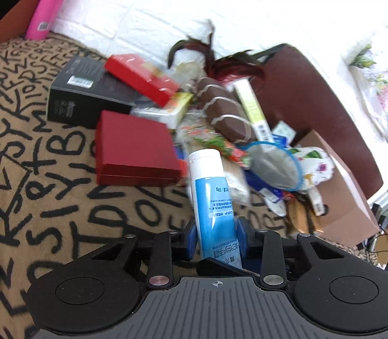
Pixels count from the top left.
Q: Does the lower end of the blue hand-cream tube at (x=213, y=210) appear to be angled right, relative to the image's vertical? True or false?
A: true
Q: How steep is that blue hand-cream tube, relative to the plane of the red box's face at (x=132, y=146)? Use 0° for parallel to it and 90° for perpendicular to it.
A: 17°
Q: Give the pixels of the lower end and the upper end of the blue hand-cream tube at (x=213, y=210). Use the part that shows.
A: (x=224, y=271) and (x=203, y=149)
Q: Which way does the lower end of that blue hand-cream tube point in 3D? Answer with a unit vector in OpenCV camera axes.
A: (0.15, 0.95, -0.27)
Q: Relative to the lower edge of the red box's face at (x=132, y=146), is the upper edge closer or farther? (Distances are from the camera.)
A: farther
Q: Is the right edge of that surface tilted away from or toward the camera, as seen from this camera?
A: away
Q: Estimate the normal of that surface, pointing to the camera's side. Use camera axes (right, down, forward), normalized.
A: (0.56, -0.56, -0.61)
